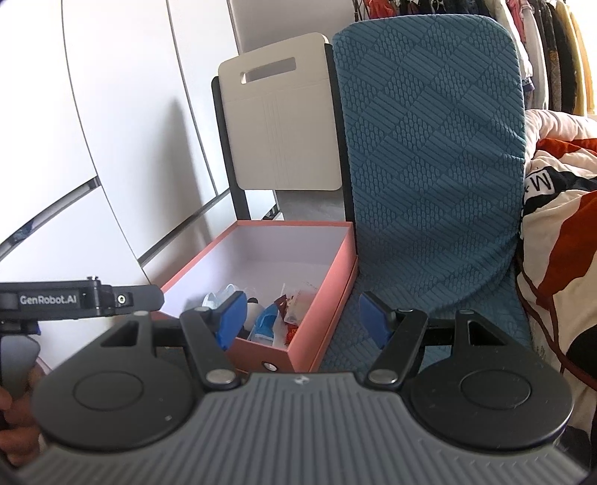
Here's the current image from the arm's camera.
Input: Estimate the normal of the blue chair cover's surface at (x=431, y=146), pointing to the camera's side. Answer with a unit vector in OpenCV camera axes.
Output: (-0.41, 0.42, -0.81)
